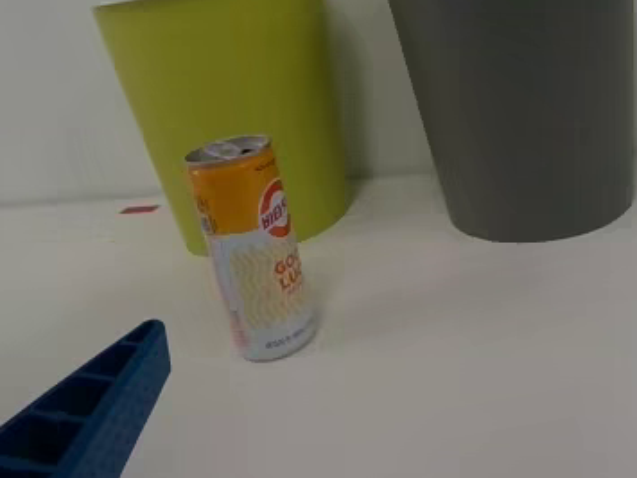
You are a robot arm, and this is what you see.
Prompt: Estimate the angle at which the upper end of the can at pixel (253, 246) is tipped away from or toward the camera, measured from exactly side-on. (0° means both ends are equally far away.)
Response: toward the camera by 22°

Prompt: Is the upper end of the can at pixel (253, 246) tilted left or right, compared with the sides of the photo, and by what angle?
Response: left by 16°

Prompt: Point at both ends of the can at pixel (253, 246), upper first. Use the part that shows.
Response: (223, 140) and (284, 355)

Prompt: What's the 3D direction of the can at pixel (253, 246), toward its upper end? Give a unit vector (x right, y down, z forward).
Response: [-0.23, -0.90, -0.37]

